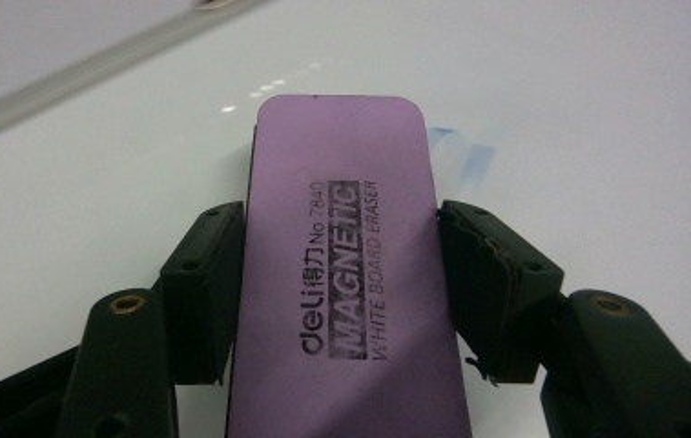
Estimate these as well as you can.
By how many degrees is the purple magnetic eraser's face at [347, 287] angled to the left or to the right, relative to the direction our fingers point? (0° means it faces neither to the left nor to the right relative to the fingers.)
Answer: 0 degrees
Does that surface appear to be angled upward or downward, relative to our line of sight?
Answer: Upward
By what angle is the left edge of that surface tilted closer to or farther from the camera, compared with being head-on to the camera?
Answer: Closer to the camera by 6 degrees
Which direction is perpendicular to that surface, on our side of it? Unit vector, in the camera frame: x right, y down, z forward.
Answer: x=0.10, y=-0.42, z=-0.90
